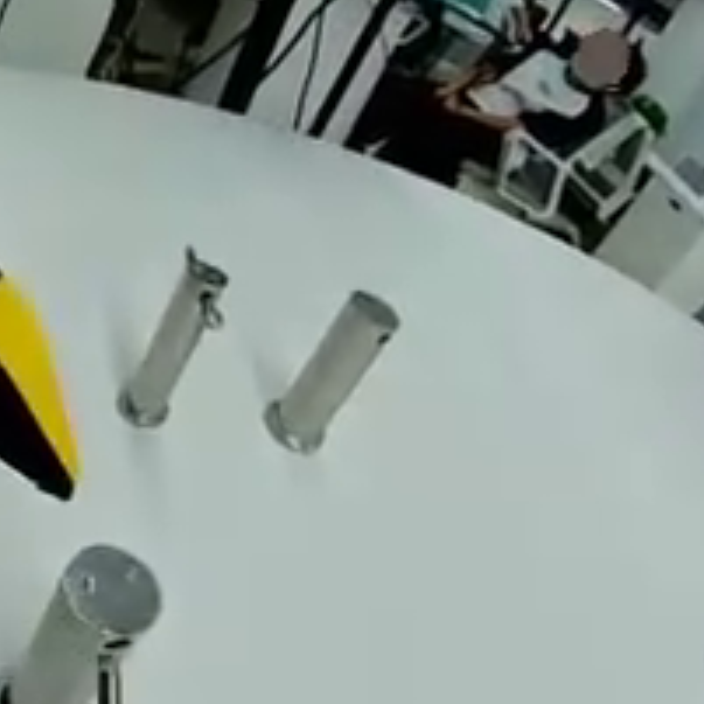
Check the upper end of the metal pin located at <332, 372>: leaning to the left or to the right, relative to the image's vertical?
Right.

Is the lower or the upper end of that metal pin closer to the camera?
Upper.

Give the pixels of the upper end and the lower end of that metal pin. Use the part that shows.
<382, 301> and <281, 443>

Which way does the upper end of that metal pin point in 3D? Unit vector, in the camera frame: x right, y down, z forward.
[0.52, -0.71, -0.47]

